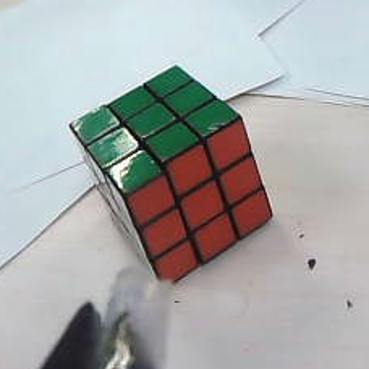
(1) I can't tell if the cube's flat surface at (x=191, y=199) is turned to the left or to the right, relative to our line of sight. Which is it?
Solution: Right.
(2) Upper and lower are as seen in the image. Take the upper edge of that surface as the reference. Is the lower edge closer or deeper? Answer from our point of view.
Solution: Deeper.
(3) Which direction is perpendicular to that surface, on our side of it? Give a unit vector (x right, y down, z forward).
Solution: x=0.45, y=0.50, z=-0.74
